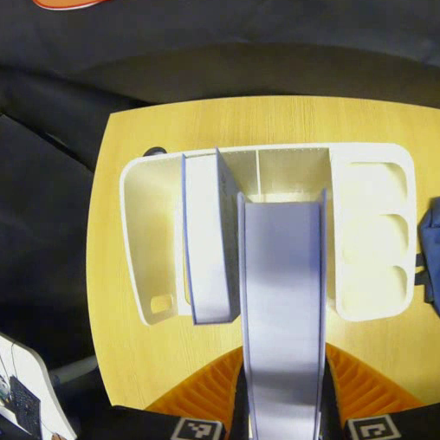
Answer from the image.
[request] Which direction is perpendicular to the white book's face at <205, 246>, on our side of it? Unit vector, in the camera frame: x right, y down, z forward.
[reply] x=-0.20, y=-0.14, z=-0.97
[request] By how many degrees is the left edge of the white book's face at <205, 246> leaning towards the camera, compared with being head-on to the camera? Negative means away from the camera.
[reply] -14
